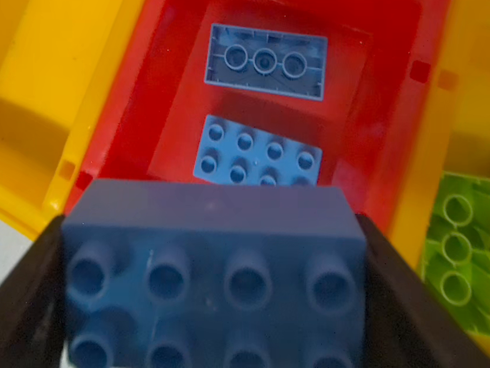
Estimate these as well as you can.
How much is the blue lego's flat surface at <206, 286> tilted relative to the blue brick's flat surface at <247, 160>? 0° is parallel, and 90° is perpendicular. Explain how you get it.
Normal (right, down, forward): (0.06, 0.37, -0.93)
Other normal: (-0.10, 0.20, -0.98)
Result: 14°
